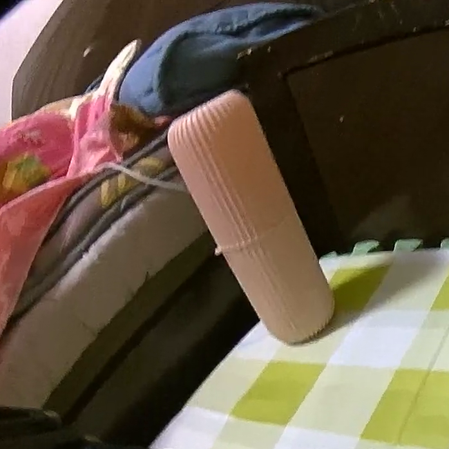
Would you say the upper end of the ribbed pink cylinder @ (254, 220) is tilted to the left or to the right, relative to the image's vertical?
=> Left
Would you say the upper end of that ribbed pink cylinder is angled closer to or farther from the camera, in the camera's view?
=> Closer
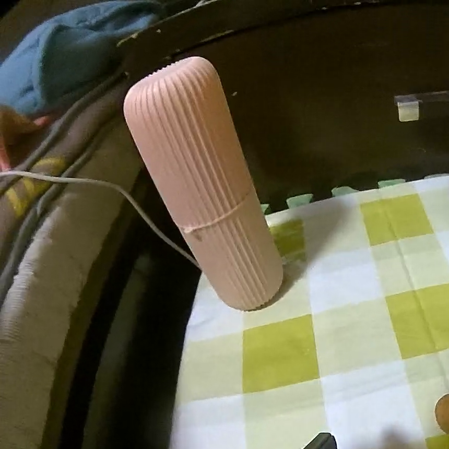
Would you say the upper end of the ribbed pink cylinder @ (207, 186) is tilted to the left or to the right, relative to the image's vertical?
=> Left
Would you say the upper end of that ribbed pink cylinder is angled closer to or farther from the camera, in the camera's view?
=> Closer
